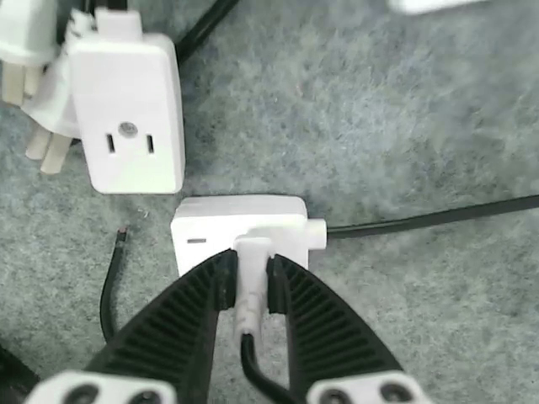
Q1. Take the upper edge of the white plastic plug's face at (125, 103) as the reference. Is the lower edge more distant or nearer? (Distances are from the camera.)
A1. More distant

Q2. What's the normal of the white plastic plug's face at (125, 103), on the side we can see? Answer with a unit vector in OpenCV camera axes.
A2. x=0.05, y=0.50, z=-0.87

